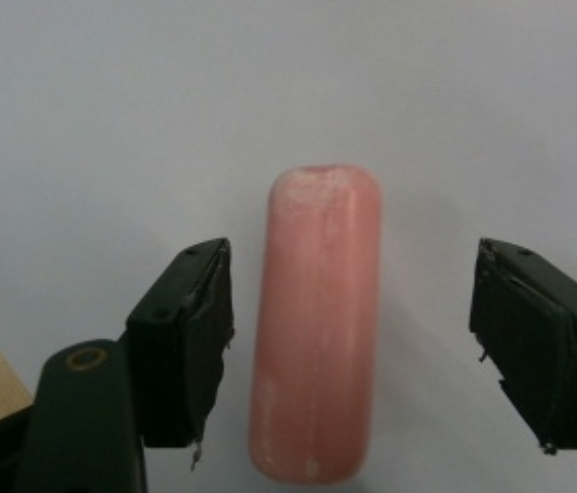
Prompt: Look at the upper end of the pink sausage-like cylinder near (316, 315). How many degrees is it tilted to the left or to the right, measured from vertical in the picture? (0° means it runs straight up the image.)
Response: To the right by 5 deg

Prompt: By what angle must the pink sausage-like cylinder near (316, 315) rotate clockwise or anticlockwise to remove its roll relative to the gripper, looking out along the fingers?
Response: Turn it anticlockwise by 5 deg

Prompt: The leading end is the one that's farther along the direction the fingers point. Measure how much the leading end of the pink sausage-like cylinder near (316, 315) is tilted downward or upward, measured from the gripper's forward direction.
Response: Upward by 62 deg

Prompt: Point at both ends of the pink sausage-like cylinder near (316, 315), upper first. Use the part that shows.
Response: (329, 163) and (302, 483)

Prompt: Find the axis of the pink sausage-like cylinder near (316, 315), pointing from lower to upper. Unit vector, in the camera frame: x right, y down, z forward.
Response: [0.09, -0.98, 0.17]

